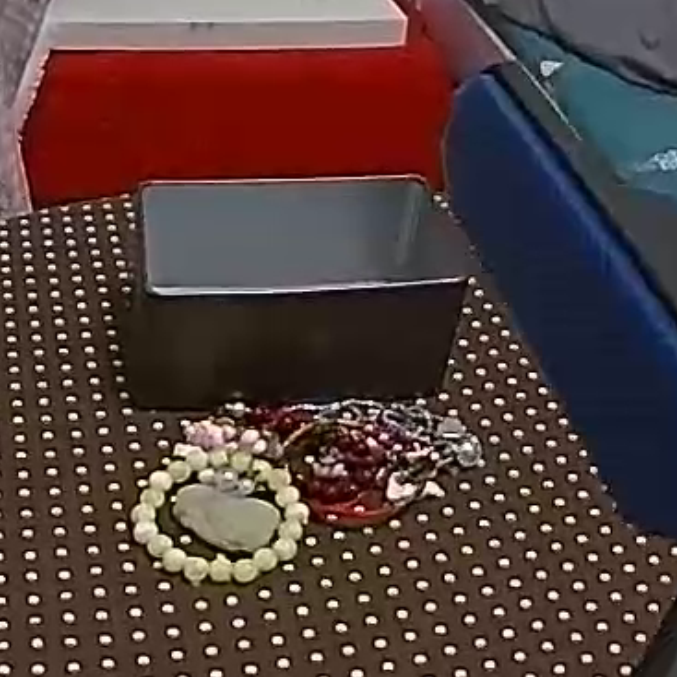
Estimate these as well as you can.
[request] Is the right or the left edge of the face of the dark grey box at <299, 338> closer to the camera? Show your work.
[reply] Normal (right, down, forward): x=0.20, y=0.62, z=-0.76
Result: The left edge.
